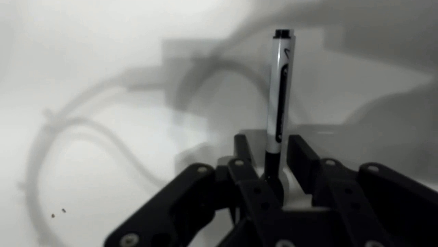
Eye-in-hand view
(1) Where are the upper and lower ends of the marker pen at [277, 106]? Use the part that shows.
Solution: [283, 29] and [270, 179]
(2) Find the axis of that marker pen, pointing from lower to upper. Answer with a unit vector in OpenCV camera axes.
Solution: (0.01, -0.95, -0.33)
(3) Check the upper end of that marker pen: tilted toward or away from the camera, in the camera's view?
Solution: toward
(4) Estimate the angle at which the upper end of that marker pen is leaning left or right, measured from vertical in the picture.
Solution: right by 5 degrees
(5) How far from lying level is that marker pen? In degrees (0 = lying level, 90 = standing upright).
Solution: 1 degree
